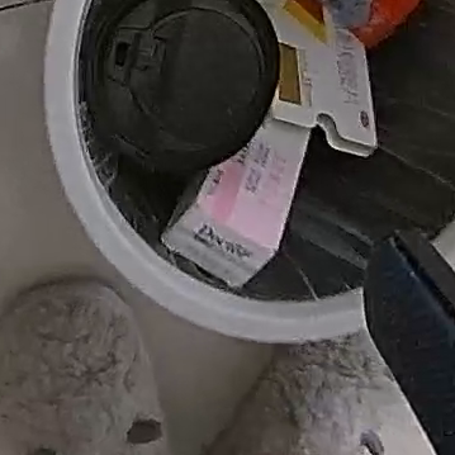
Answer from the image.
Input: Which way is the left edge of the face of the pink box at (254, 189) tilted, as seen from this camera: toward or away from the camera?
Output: toward the camera
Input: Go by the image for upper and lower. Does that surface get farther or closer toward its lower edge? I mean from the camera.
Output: closer
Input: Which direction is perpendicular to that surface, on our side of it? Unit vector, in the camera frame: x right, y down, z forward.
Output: [0.51, -0.48, -0.71]
